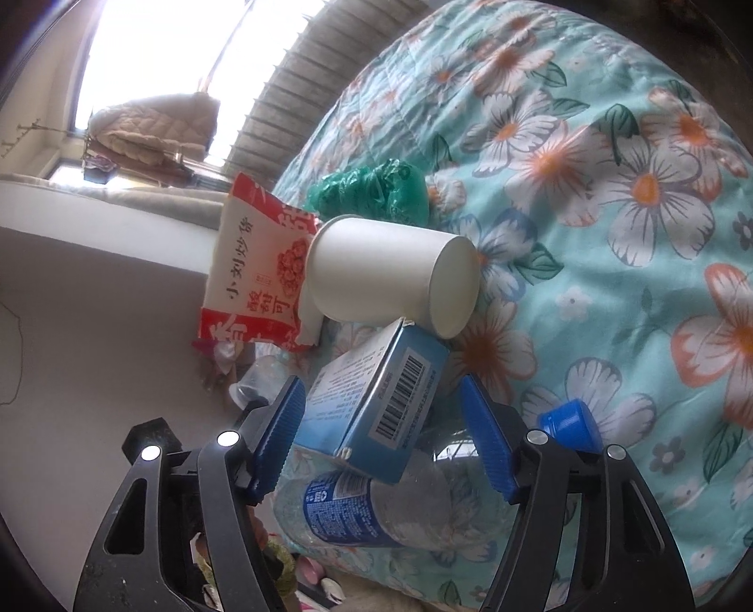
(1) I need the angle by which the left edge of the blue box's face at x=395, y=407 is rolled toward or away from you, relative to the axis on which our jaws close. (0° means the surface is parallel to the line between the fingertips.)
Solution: 30° toward.
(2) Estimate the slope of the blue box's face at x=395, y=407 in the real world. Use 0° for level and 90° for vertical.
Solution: 78°.
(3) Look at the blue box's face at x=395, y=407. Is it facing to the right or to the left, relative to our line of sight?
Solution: Right.
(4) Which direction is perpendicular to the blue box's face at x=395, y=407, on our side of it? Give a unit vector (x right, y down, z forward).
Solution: x=0.48, y=-0.31, z=-0.82
